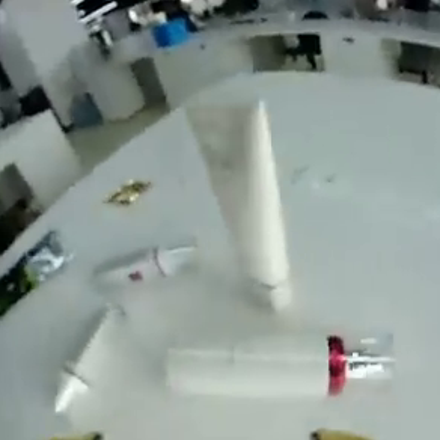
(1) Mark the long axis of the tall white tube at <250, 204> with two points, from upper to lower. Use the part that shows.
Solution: <221, 101> and <274, 310>
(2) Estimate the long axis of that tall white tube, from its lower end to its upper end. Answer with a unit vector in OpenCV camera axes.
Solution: (-0.26, -0.79, -0.56)
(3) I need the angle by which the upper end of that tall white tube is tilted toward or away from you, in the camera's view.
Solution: toward by 38°
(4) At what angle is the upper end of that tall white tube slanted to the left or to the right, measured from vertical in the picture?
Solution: left by 14°
